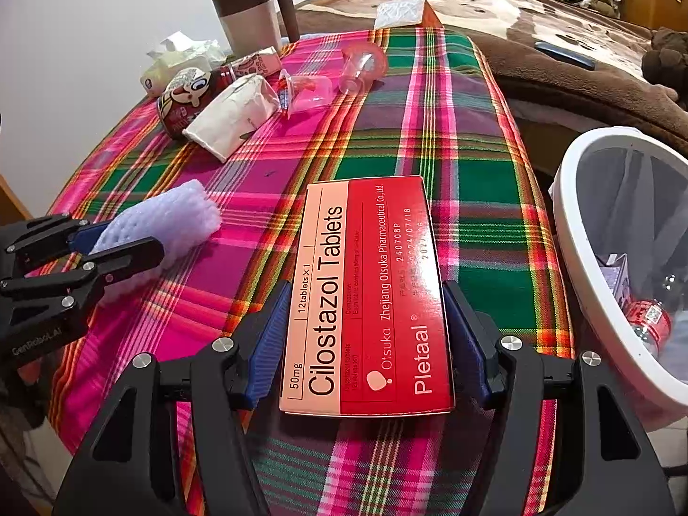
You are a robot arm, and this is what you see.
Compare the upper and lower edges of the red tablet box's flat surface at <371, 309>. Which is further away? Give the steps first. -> Normal (right, down, forward): (-0.14, -0.56, -0.82)
Result: The upper edge.
